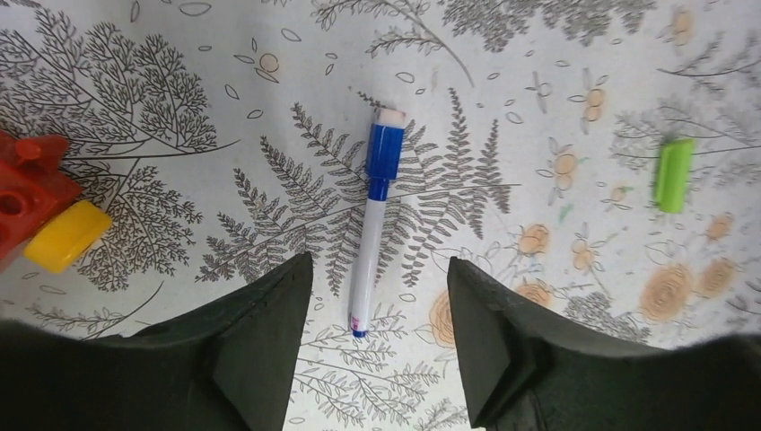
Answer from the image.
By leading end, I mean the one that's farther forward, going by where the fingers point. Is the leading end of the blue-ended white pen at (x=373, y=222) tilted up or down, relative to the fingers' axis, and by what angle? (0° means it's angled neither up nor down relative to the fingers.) up by 58°
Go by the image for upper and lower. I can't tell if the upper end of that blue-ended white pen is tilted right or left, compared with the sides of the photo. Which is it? right
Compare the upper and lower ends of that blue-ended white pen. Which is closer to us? upper
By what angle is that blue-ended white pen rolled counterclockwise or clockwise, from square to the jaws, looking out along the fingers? clockwise by 10°
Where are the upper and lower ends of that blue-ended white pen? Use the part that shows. (x=391, y=109) and (x=355, y=336)
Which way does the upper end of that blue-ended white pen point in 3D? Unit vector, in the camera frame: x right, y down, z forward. x=0.15, y=-0.94, z=-0.30
